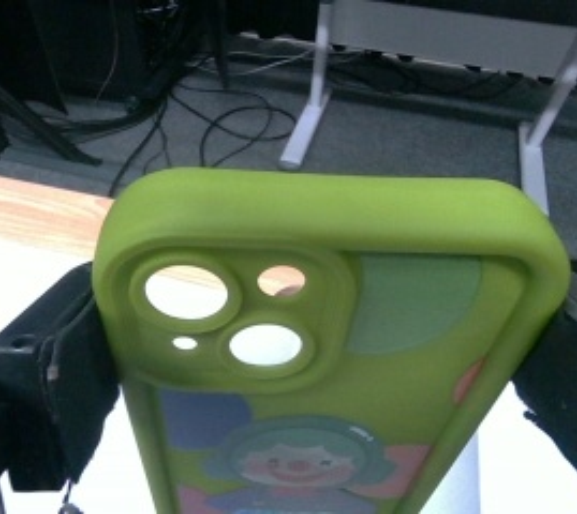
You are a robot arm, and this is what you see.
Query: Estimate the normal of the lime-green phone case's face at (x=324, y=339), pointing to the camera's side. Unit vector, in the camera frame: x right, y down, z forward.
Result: x=0.04, y=0.61, z=-0.79
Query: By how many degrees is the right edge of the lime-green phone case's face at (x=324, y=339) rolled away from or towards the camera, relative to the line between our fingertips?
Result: 0°.
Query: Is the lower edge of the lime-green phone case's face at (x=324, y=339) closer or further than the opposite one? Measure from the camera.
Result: Further.
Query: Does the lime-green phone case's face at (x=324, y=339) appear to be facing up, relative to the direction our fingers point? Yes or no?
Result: No.
